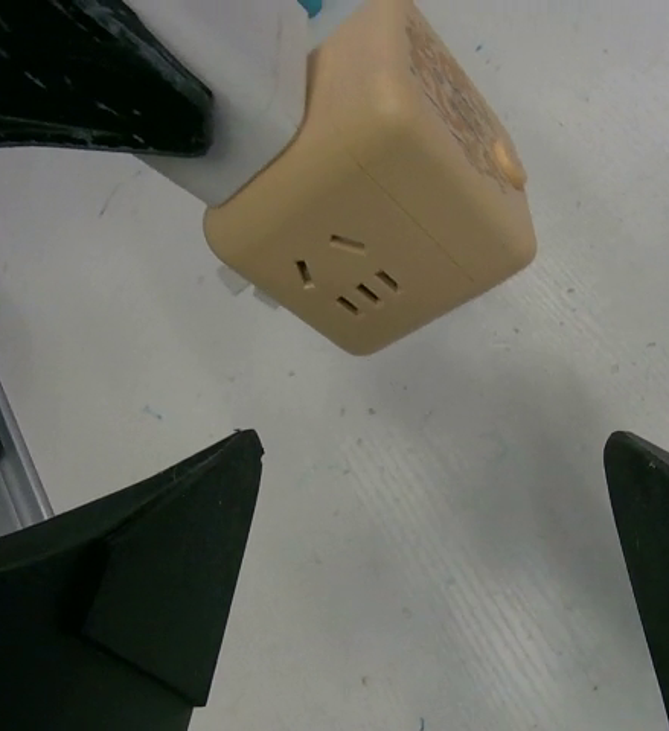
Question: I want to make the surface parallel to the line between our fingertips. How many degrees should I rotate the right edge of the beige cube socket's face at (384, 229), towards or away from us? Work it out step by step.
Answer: Normal (right, down, forward): x=-0.03, y=0.73, z=-0.68
Line between the fingertips: x=0.99, y=0.00, z=-0.17
Result: turn it 5° towards us

